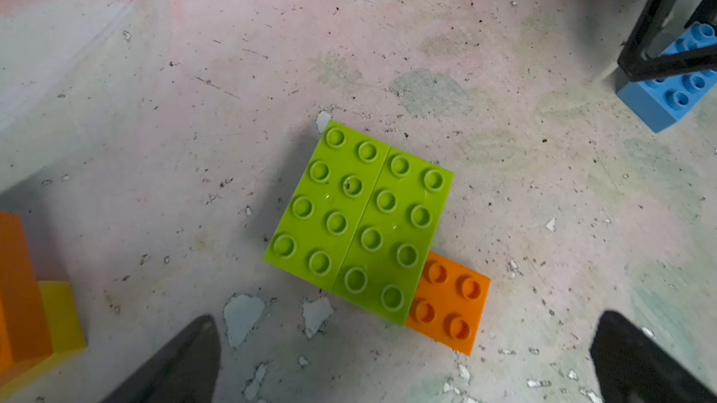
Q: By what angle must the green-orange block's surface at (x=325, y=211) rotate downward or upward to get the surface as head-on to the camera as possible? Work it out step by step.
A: Normal (right, down, forward): [-0.08, -0.15, -0.99]
Result: turn it 8 deg downward
